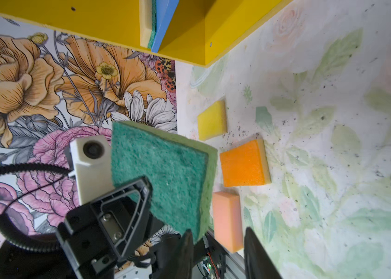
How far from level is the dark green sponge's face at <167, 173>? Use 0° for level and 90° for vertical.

31°.

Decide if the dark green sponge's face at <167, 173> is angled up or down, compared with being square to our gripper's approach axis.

Up.

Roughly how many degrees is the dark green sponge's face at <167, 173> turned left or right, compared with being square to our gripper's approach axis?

Left by 30°.

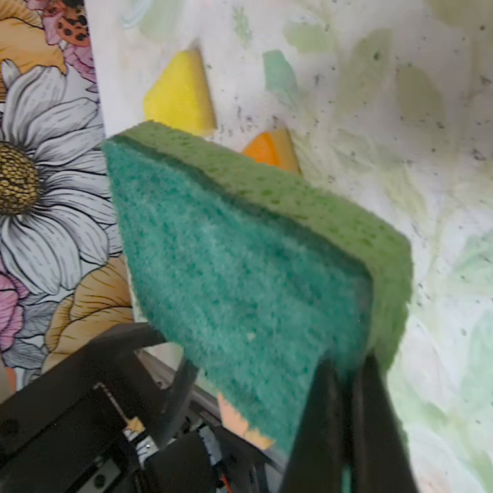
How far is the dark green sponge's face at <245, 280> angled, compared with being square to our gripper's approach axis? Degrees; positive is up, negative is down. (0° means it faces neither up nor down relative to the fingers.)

7

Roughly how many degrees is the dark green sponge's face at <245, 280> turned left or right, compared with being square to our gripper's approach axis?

Left by 43°.

